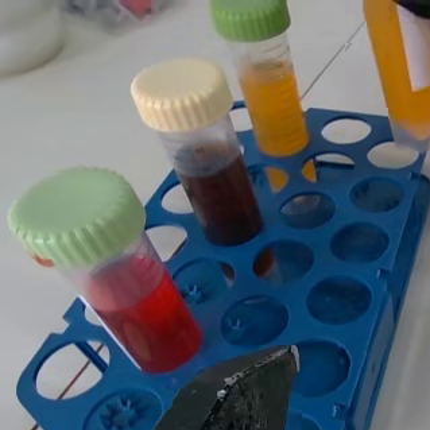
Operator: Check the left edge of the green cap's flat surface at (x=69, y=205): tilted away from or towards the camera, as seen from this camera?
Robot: Away.
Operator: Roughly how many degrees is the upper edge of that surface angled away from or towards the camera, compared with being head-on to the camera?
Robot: Away by 47 deg.
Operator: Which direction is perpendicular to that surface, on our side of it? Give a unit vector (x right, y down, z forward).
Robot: x=-0.20, y=-0.68, z=-0.70
